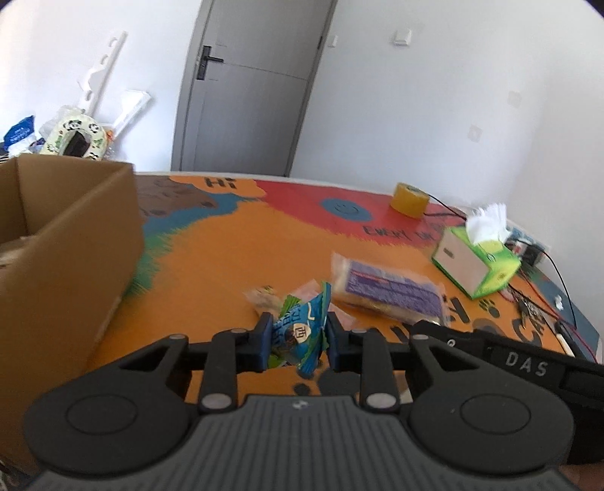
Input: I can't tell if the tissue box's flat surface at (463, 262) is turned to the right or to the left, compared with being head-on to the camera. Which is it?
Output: left
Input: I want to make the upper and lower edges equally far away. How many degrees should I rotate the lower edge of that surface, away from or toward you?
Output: turn it toward me by 5°
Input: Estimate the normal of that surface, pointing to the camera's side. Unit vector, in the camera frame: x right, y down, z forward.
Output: [-0.90, 0.03, -0.44]
